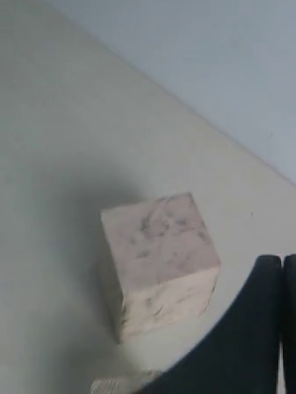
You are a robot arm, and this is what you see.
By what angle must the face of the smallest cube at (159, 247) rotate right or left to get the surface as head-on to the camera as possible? Turn it left by 1 deg
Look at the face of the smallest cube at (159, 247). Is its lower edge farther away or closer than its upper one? Closer
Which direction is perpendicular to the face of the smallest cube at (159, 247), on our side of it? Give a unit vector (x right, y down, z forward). [0.01, -0.62, -0.78]
